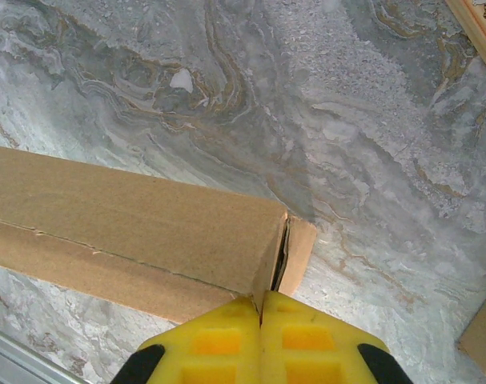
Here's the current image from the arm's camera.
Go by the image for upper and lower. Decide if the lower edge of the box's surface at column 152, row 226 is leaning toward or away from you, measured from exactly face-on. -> Toward
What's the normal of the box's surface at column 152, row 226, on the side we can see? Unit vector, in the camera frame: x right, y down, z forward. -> [-0.03, -0.80, -0.60]
